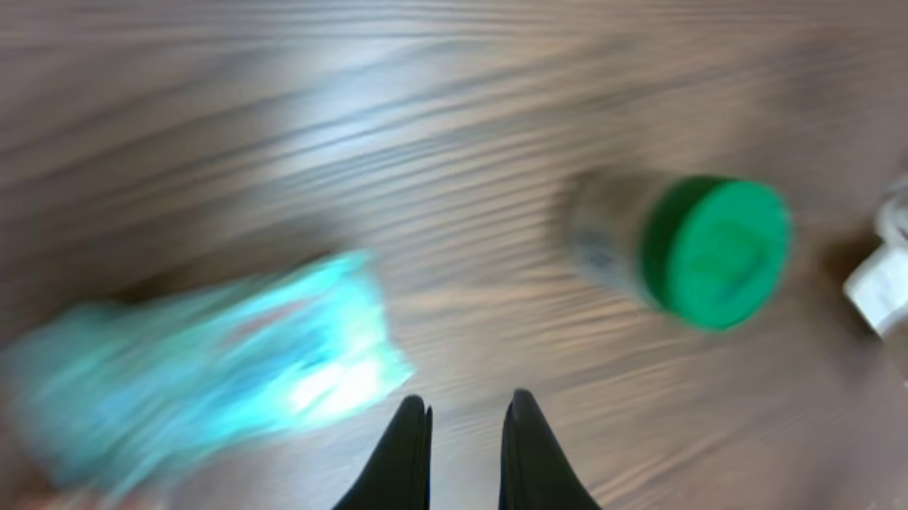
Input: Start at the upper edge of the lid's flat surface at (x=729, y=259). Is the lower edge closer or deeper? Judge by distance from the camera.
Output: Deeper
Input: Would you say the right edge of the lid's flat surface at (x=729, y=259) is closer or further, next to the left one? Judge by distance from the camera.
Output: Further
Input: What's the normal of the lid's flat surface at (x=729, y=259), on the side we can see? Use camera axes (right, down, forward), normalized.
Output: (0.37, 0.20, -0.91)
